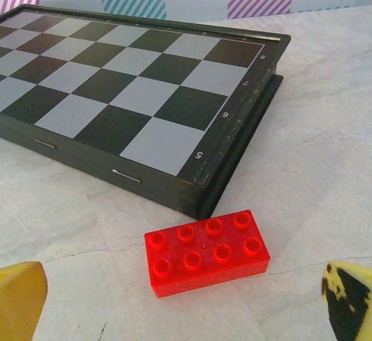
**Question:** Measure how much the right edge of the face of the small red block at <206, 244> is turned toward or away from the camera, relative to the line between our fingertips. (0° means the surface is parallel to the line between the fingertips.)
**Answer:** 5 degrees toward

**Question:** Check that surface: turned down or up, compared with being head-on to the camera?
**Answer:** Up

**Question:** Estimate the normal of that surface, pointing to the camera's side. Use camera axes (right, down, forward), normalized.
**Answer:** x=-0.09, y=-0.55, z=-0.83

